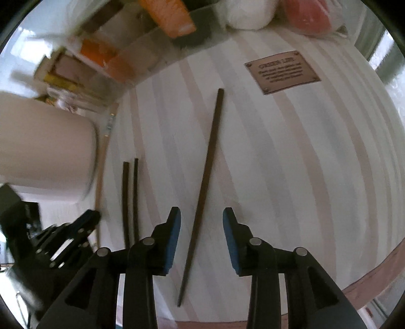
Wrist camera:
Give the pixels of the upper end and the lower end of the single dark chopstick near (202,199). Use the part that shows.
(222,88) and (179,307)
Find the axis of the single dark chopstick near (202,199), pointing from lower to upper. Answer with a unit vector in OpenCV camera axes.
(0.19, -0.98, 0.05)
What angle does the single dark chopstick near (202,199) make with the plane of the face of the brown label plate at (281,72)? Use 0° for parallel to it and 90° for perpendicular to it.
1 degree
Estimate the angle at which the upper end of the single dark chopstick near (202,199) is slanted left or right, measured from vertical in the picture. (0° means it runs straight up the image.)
right by 11 degrees
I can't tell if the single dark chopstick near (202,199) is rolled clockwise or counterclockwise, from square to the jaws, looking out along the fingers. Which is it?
clockwise
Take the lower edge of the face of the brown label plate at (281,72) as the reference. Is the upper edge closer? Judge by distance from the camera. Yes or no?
no
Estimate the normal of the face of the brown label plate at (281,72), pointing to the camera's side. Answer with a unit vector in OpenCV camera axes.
(-0.32, -0.09, -0.94)
